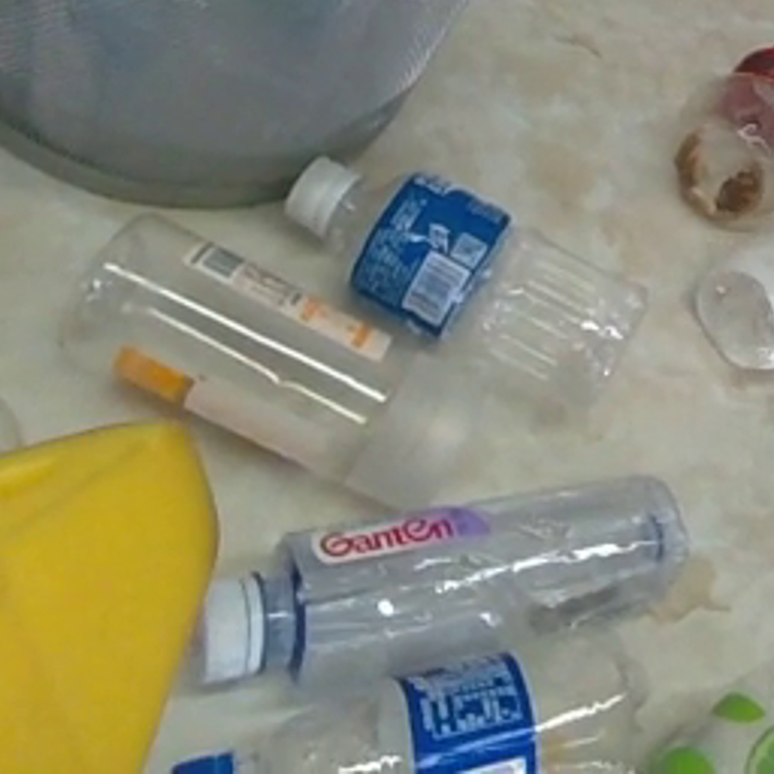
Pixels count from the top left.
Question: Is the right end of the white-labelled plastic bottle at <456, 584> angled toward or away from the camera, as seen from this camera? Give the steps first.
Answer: Ends: right <687, 531>; left <196, 644>
Axis, left to right (right, down, forward): [0.95, -0.08, 0.31]
Result: away from the camera

